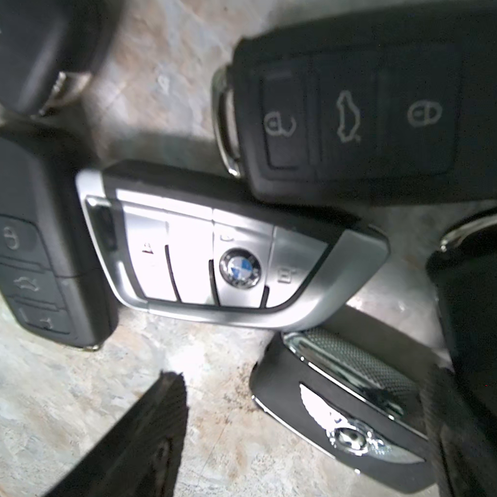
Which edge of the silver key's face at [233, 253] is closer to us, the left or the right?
right

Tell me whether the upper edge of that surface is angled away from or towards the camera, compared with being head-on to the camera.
towards

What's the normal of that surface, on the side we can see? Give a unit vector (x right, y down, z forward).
[-0.25, 0.39, -0.89]

